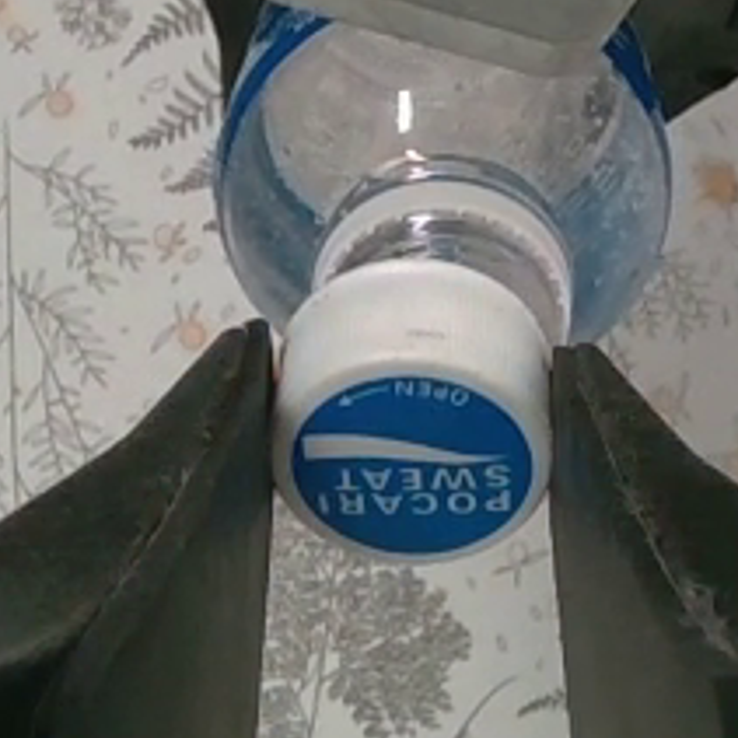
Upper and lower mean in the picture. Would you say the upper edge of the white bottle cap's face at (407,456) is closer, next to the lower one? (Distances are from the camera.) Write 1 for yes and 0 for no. 1
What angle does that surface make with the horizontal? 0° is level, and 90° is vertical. 46°.
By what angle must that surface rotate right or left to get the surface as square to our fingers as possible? Turn it 2° left.
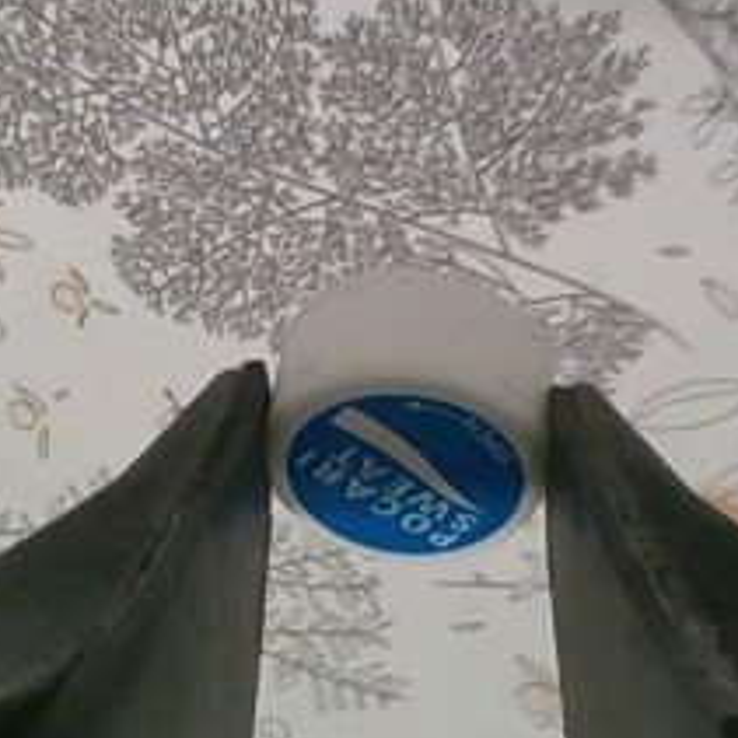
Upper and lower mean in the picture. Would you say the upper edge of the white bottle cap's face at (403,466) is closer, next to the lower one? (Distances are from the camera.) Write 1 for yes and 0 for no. 1
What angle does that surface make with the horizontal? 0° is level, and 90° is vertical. 15°.
